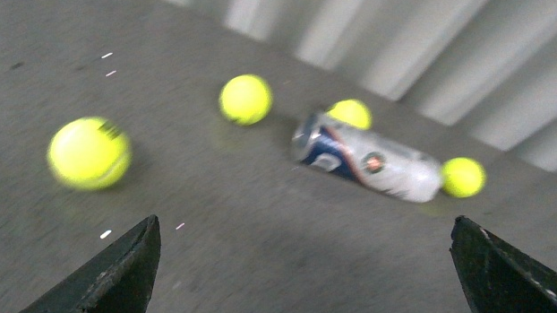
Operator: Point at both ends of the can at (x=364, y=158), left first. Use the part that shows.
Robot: (x=294, y=132) and (x=440, y=187)
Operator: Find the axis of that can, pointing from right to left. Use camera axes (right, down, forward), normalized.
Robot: (-0.91, -0.32, -0.27)
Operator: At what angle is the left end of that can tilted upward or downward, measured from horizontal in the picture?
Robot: 21° upward
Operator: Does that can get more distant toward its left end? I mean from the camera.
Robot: no
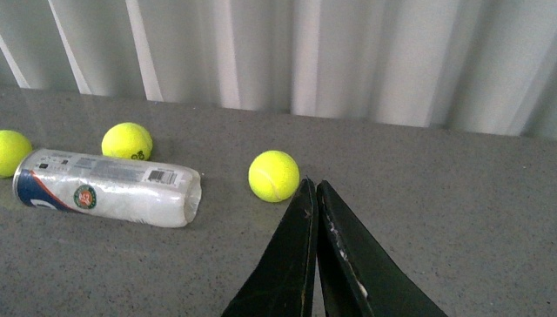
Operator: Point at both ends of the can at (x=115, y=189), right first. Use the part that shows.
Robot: (x=199, y=204) and (x=15, y=172)
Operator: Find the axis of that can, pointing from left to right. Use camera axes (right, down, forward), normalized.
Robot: (0.99, 0.16, -0.02)
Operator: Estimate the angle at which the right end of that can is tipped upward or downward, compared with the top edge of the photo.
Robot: 10° downward
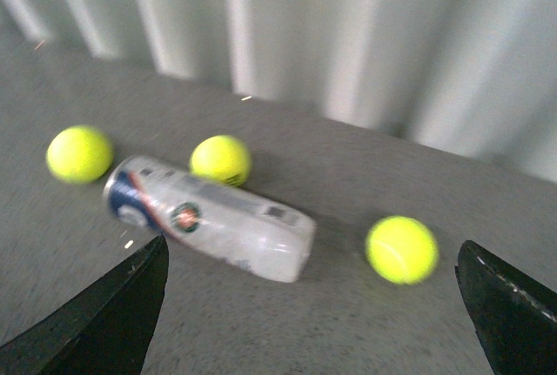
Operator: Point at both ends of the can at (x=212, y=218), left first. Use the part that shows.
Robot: (x=109, y=176) and (x=307, y=257)
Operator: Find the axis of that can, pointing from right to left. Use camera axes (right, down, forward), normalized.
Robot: (-0.91, -0.33, 0.25)
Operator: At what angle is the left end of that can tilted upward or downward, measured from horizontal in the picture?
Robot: 22° upward
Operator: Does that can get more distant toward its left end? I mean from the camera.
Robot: yes
